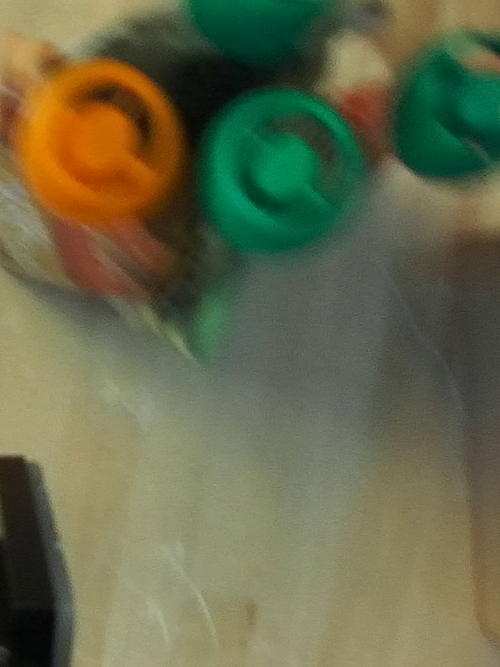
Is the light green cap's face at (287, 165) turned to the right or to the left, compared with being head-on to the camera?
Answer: to the right
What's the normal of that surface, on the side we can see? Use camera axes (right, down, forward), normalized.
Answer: [0.22, -0.06, -0.97]
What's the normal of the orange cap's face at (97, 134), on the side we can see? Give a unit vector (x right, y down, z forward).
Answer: [0.30, 0.06, -0.95]
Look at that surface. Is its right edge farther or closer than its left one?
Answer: farther
